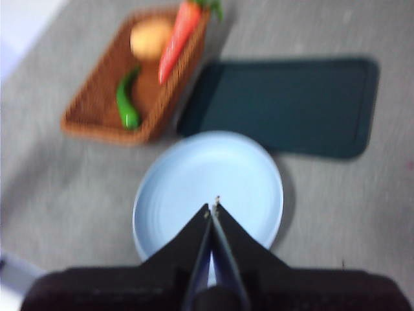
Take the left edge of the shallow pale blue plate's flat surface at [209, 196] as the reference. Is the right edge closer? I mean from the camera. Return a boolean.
True
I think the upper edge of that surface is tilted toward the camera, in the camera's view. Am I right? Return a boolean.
False
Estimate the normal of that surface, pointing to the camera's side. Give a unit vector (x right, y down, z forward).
x=-0.39, y=-0.45, z=-0.81
